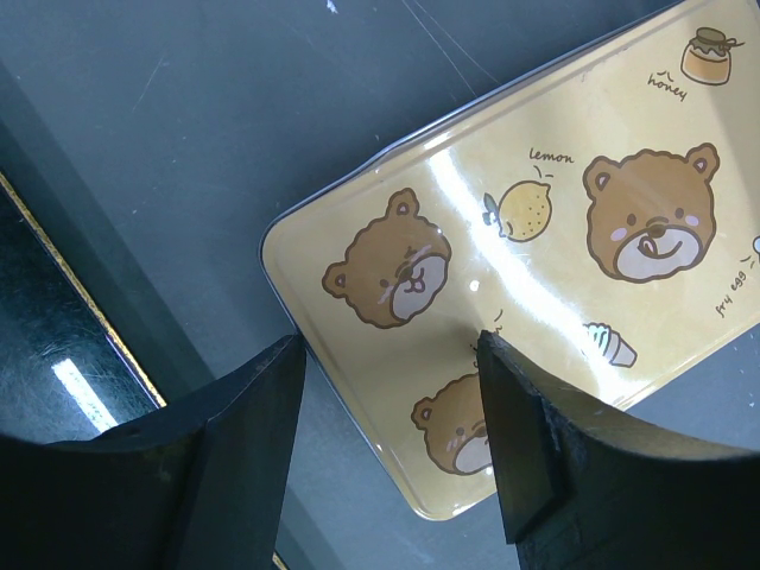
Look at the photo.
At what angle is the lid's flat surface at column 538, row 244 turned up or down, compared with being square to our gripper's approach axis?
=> Up by 43°
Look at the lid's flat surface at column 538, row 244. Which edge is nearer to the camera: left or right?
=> Left
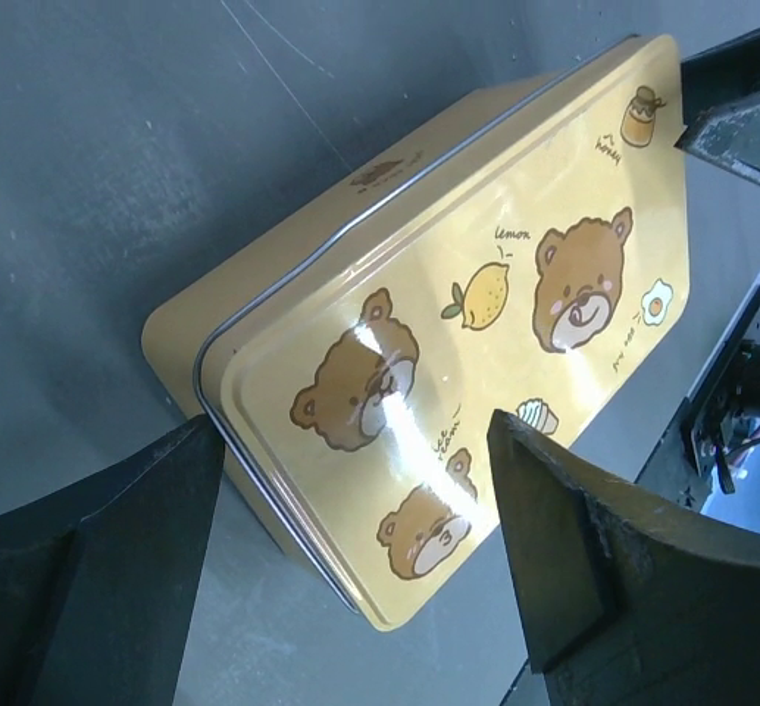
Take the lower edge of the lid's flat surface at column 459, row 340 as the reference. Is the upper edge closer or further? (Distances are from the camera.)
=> Closer
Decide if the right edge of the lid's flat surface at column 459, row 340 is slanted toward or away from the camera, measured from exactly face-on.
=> Away
